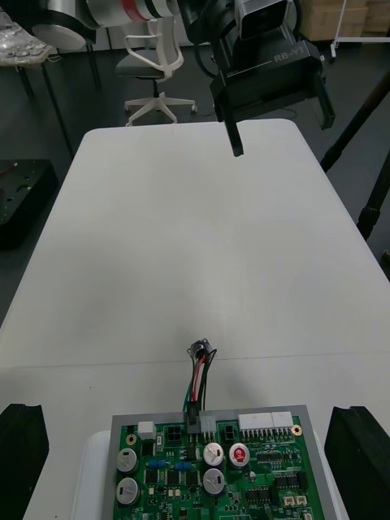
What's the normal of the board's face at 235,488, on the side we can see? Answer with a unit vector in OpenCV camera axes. [-0.04, -0.65, -0.76]
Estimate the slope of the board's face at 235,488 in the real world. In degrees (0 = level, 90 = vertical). 3°
